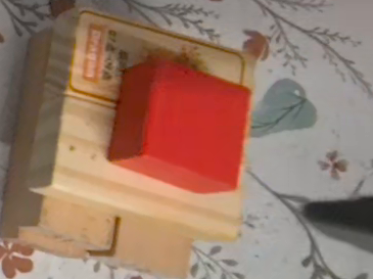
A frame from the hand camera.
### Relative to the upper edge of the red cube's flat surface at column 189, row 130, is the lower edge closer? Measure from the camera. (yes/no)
yes

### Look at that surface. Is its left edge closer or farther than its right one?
closer

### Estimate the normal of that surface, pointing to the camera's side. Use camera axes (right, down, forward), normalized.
x=0.62, y=-0.13, z=-0.77

